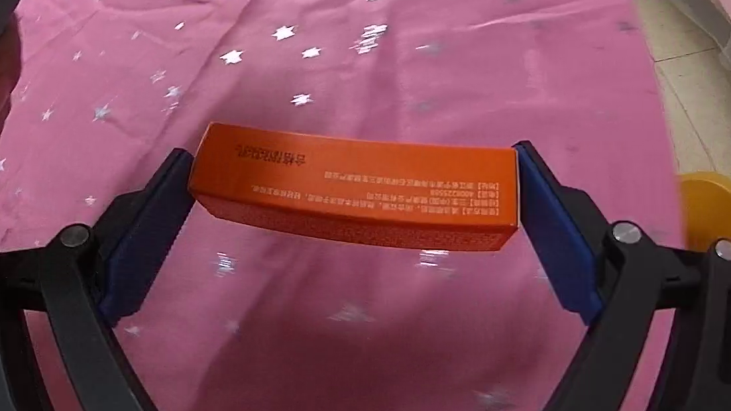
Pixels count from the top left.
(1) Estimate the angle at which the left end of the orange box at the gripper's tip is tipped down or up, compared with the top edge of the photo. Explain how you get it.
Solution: Ends: left (x=193, y=159); right (x=520, y=207)
Result: 8° up
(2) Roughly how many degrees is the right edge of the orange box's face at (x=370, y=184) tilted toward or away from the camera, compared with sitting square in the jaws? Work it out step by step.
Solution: Normal (right, down, forward): (-0.06, -0.32, -0.95)
Line between the fingertips: (1.00, -0.01, 0.05)
Result: 6° toward
